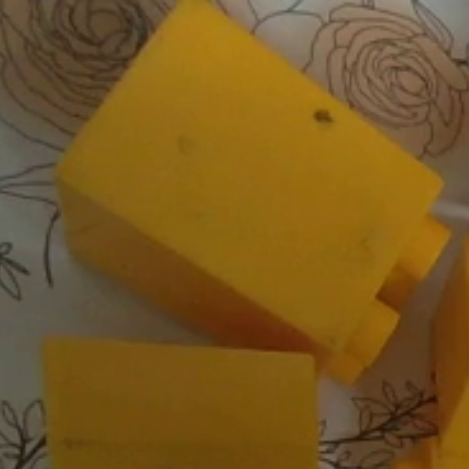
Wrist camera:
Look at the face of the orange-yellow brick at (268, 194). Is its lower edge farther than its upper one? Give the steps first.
Normal (right, down, forward): (0.09, -0.30, -0.95)
Result: no
